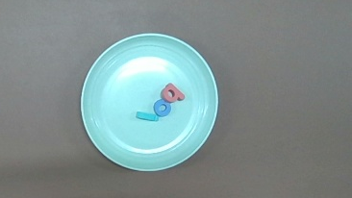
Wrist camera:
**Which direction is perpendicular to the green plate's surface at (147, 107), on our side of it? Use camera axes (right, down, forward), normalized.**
[0.22, 0.04, -0.98]

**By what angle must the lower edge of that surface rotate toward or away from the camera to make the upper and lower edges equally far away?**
turn it toward the camera by 3 degrees

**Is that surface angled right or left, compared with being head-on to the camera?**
right

